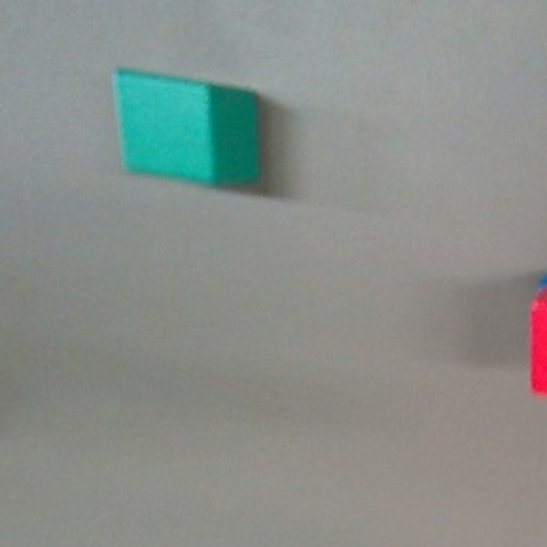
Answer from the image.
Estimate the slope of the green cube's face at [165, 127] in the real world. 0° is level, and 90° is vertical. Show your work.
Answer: Normal (right, down, forward): x=-0.42, y=0.16, z=-0.89
Up: x=-0.43, y=0.16, z=-0.89
Result: 1 deg.
